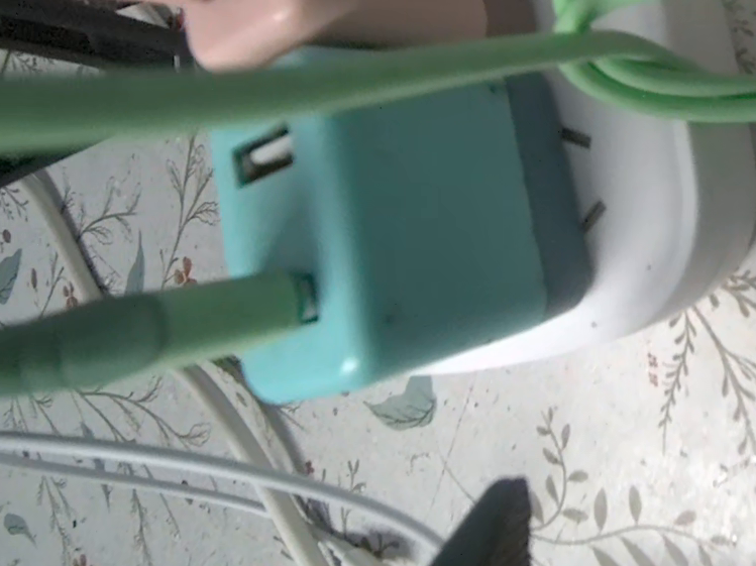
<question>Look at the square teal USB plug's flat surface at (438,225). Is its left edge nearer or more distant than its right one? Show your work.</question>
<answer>Normal (right, down, forward): x=0.58, y=-0.14, z=-0.80
Result: Nearer.</answer>
